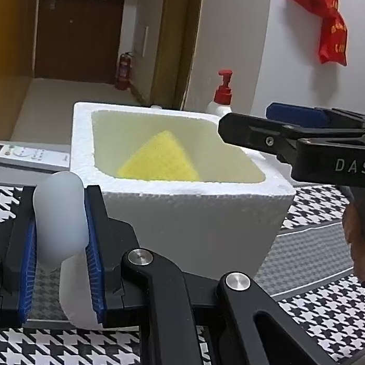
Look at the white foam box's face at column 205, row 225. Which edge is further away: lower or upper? Lower
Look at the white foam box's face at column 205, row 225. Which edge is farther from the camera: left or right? Right
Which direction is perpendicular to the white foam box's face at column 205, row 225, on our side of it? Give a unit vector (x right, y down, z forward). [0.29, 0.51, -0.81]
